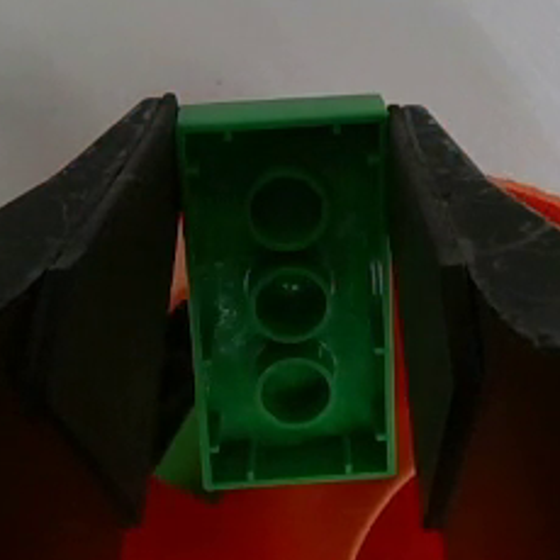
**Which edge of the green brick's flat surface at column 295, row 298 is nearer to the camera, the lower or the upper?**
upper

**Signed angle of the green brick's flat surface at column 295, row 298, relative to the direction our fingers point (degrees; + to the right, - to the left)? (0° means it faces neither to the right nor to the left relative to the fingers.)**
5

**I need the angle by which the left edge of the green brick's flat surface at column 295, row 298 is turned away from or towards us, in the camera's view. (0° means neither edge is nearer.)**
3 degrees towards

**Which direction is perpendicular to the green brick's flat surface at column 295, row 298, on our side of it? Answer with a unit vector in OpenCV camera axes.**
(0.03, 0.43, -0.90)

